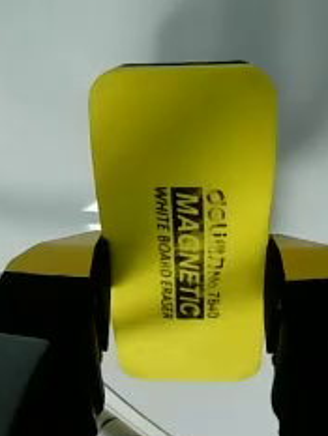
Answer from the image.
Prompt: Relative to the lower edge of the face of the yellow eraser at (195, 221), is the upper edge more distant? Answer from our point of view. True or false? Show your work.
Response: Normal (right, down, forward): (-0.12, 0.42, -0.90)
Result: False.

